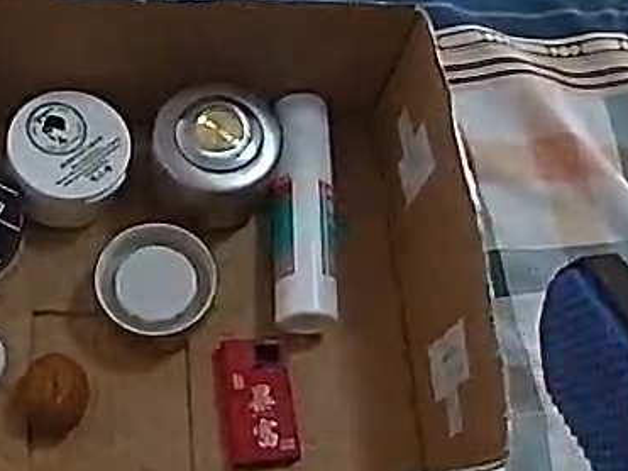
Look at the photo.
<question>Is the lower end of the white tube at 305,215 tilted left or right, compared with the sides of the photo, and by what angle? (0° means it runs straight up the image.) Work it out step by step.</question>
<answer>Ends: lower 303,336; upper 305,93
Result: 0 degrees</answer>
